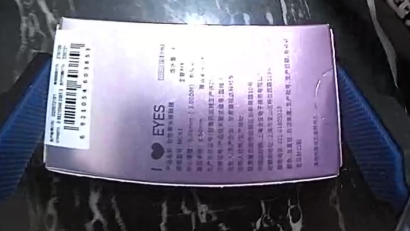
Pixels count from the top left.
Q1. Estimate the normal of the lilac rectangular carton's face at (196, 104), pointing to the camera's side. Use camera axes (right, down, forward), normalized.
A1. (0.07, -0.04, -1.00)

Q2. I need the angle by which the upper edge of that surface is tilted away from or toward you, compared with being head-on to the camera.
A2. away from me by 4°

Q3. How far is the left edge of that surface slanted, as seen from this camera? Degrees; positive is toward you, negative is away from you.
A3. 3

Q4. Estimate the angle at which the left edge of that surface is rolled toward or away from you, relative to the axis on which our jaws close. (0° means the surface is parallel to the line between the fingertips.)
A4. toward me by 1°

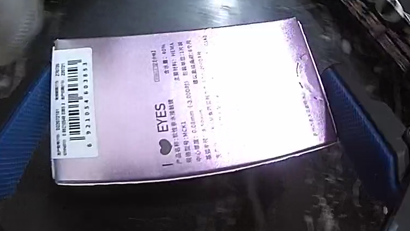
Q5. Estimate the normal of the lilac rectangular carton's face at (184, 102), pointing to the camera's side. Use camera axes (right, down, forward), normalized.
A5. (0.13, -0.21, -0.97)

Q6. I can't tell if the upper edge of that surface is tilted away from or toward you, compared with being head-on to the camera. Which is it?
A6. away from me

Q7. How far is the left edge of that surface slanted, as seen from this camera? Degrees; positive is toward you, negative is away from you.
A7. 4

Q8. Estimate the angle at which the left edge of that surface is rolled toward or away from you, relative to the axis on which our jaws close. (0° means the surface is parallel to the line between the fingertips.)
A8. toward me by 4°

